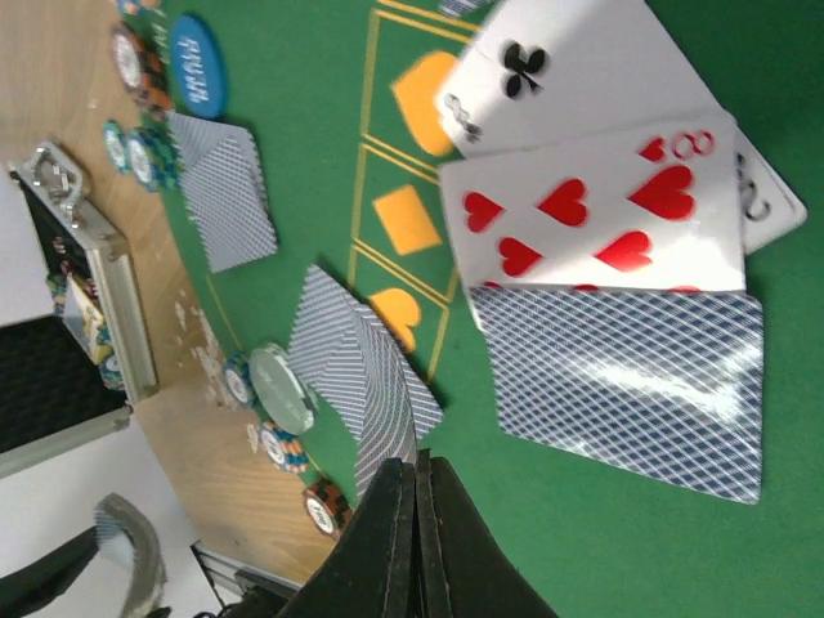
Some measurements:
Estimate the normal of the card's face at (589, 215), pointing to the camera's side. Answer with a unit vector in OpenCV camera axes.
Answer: (-0.69, 0.37, -0.63)
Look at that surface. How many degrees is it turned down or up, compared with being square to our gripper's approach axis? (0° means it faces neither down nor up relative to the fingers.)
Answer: 4° down
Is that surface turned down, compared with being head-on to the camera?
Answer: yes
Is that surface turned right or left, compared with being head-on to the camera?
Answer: left
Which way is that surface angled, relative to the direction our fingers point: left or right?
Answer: left
